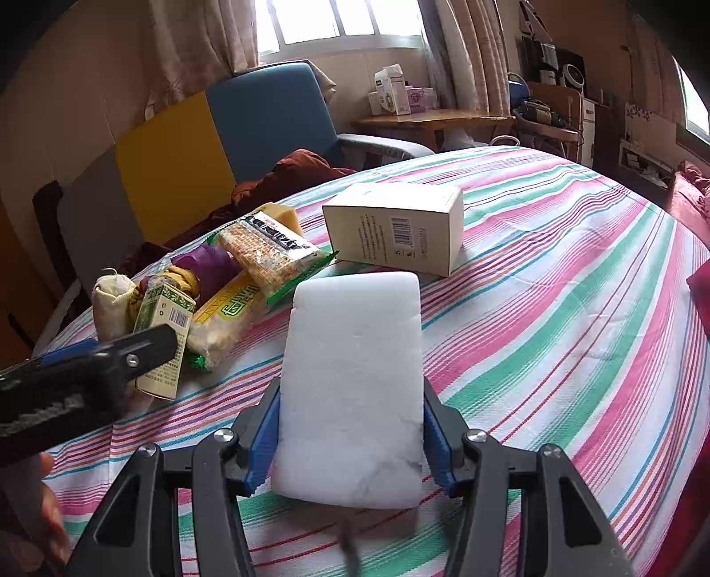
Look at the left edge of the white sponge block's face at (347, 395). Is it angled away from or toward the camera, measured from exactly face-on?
away
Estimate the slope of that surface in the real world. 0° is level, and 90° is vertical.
18 degrees
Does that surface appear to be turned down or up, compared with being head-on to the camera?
up
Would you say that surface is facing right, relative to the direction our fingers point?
nope
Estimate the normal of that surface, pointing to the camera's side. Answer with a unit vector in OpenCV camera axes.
x=-0.18, y=-0.52, z=-0.83
